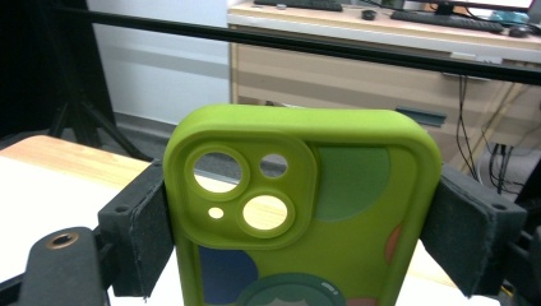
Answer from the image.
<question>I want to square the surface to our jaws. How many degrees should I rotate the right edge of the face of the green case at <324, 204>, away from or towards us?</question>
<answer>Turn it away from us by 1°.</answer>
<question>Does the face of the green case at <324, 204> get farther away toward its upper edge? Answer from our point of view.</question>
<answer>No.</answer>
